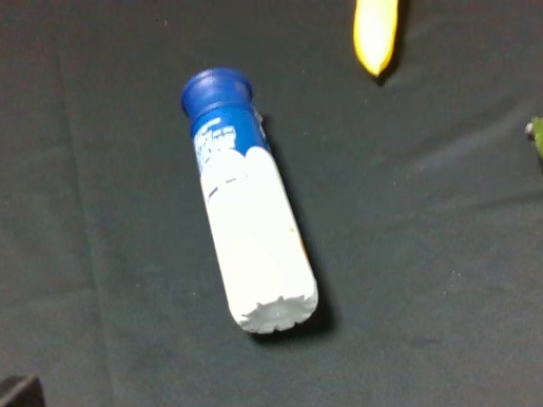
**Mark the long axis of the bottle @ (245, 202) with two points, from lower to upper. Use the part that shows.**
(283, 330) and (206, 69)

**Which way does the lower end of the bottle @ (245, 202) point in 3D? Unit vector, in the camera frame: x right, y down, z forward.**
(0.26, 0.81, -0.53)

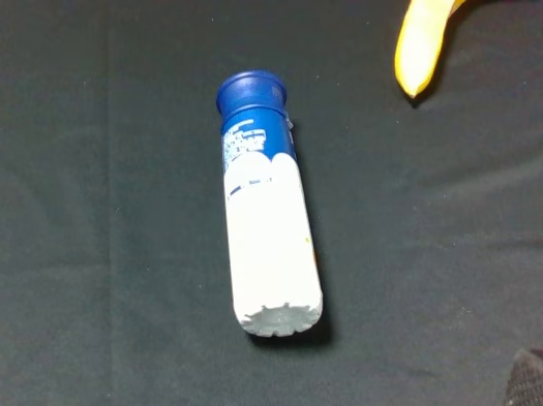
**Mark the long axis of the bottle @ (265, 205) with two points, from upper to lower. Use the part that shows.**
(247, 71) and (283, 336)

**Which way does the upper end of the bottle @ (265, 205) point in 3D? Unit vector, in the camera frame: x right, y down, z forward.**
(-0.12, -0.84, 0.53)

